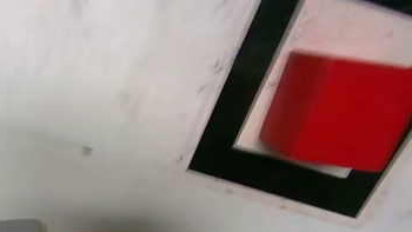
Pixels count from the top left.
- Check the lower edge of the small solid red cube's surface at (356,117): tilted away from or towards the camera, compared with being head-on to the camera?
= away
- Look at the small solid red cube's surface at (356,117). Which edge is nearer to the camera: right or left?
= left
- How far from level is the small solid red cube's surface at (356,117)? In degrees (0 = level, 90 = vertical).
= 6°
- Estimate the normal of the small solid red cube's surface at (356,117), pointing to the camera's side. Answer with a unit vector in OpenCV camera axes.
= x=0.17, y=0.17, z=-0.97
